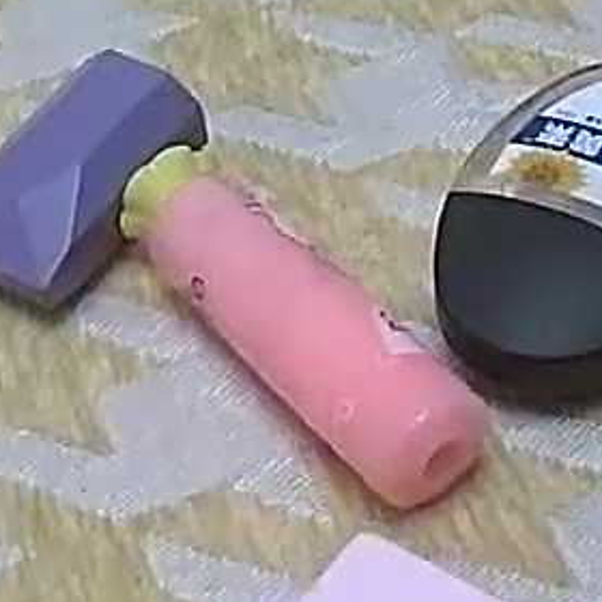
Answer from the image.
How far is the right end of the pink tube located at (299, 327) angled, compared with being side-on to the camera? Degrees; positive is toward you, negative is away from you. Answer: 33
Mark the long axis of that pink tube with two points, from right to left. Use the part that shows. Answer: (463, 480) and (135, 172)
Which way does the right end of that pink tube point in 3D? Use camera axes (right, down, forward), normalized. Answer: (0.62, 0.57, -0.54)
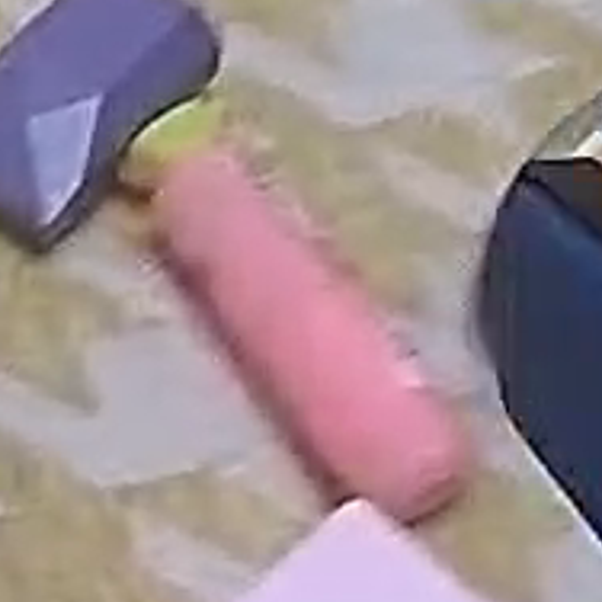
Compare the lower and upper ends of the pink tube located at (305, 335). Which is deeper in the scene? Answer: upper
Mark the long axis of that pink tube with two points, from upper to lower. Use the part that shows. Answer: (172, 160) and (437, 509)
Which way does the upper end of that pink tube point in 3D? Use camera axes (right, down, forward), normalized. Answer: (-0.56, -0.74, 0.36)
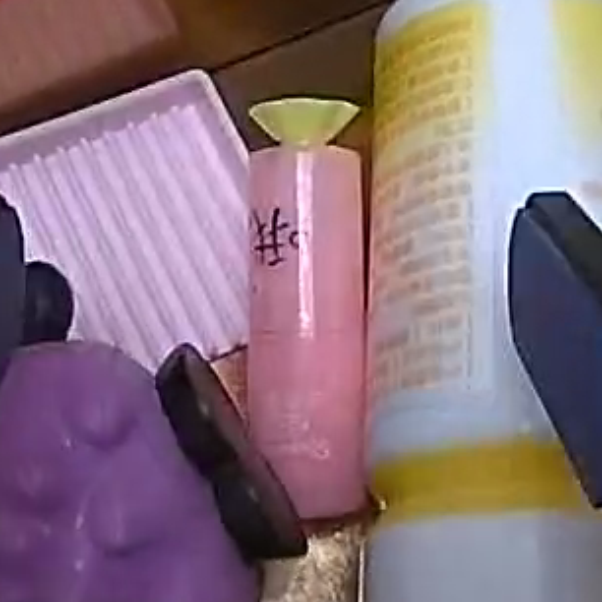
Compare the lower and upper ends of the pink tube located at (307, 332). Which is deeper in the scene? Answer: upper
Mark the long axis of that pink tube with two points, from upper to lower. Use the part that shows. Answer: (303, 145) and (311, 519)
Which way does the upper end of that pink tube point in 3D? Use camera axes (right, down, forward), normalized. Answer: (-0.02, -0.97, 0.24)
